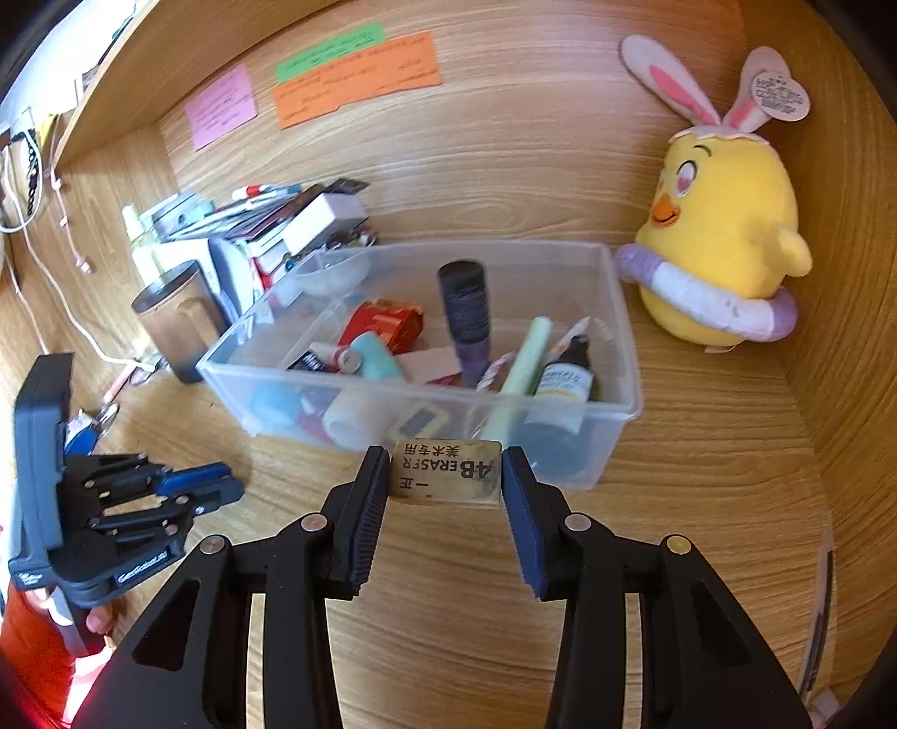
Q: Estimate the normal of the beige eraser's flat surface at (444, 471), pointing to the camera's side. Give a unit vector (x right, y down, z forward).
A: (-0.07, -0.55, -0.83)
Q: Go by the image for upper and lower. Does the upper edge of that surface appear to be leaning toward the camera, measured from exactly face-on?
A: No.
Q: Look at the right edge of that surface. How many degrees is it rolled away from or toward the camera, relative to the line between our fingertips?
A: Toward the camera by 5 degrees.
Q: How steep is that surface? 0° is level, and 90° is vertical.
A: 15 degrees.
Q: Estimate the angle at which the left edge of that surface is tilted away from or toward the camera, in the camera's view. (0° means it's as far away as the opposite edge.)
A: Away from the camera by 4 degrees.
